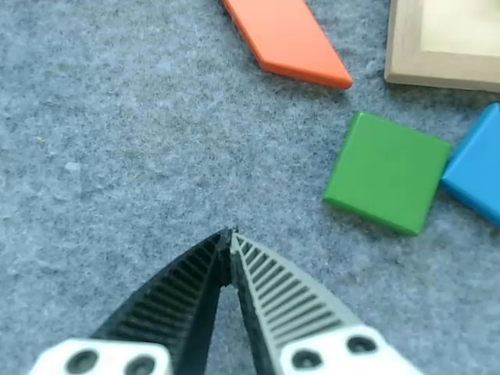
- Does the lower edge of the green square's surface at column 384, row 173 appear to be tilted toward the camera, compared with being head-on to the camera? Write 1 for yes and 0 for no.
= 1
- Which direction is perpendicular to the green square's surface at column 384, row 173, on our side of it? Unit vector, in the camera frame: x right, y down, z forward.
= x=-0.05, y=-0.10, z=-0.99
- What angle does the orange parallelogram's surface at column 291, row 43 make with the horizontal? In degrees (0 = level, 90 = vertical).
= 1°
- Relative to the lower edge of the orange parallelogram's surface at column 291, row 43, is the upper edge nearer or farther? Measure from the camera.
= farther
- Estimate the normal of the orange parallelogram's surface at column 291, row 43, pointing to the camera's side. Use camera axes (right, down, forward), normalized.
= x=-0.06, y=-0.08, z=-1.00
